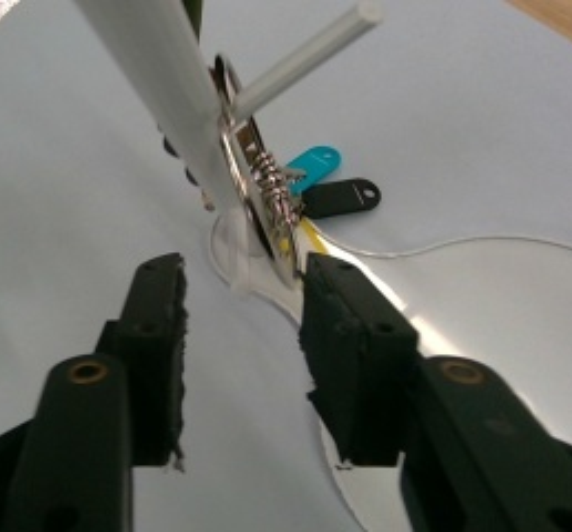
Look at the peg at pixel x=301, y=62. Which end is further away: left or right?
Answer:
left
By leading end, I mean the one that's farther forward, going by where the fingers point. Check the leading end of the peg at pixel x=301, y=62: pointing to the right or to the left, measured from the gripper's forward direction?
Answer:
left
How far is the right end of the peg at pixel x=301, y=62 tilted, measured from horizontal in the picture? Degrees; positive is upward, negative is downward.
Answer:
35
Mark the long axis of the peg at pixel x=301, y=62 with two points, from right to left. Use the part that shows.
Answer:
x=379, y=7 and x=233, y=111
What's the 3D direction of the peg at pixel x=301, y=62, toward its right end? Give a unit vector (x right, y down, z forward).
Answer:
(0.77, -0.29, -0.57)
